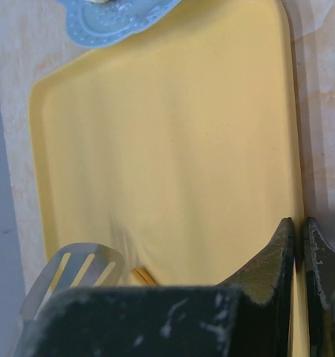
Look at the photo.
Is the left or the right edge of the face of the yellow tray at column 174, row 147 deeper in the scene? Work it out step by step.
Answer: Normal (right, down, forward): (-0.83, 0.09, -0.55)
Result: Left
